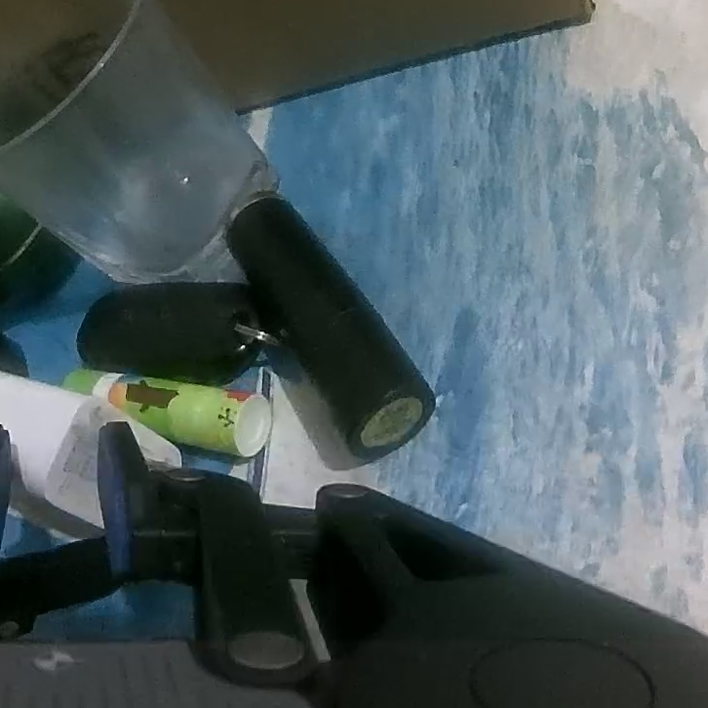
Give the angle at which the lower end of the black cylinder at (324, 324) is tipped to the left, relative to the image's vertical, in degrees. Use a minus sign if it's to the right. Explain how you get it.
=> Ends: lower (398, 446); upper (245, 204)
Result: -32
